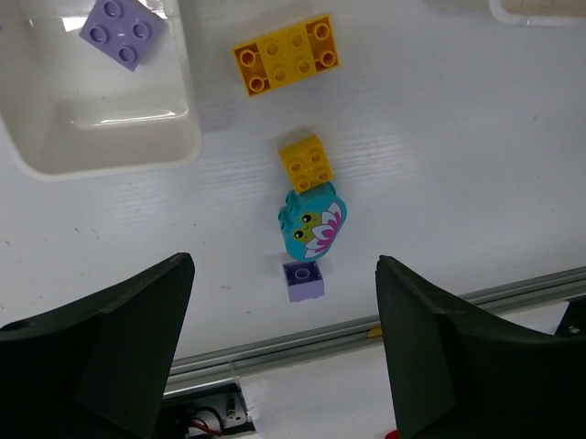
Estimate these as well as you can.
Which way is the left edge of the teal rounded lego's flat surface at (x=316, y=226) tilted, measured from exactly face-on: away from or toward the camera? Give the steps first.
Normal (right, down, forward): [0.18, 0.50, -0.85]
Result: toward the camera

